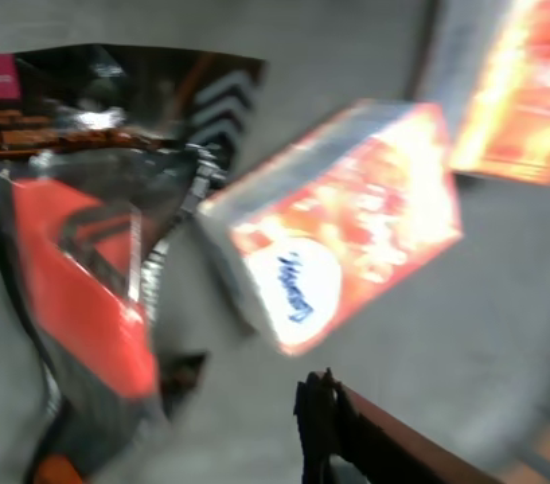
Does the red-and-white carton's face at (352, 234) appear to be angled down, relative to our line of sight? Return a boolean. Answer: True
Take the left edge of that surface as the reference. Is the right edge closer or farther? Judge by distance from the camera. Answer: Farther
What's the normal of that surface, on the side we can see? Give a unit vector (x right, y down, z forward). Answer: x=0.57, y=0.26, z=-0.78
